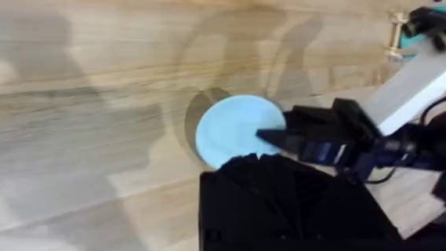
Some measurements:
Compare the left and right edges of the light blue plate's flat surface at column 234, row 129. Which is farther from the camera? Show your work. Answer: Normal (right, down, forward): [0.13, 0.27, -0.96]
Result: Right
